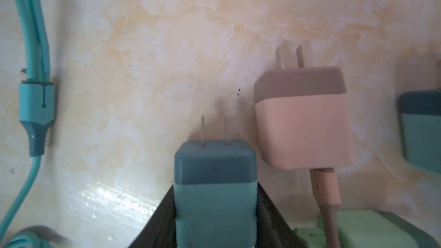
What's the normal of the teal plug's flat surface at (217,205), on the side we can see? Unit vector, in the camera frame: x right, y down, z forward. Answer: x=0.04, y=0.11, z=-0.99
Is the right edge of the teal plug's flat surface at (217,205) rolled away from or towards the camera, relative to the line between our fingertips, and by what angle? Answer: 0 degrees
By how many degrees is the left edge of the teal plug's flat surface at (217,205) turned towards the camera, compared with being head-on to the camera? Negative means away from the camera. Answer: 1
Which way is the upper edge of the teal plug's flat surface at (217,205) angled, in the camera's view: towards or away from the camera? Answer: towards the camera
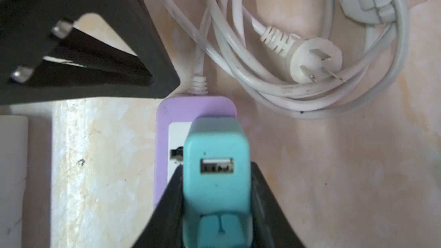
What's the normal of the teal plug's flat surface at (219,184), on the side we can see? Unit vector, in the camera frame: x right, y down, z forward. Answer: x=0.04, y=0.13, z=-0.99
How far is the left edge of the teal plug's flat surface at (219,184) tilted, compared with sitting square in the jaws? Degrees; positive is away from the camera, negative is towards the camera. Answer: -1
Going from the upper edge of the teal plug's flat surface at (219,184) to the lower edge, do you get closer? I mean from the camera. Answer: no
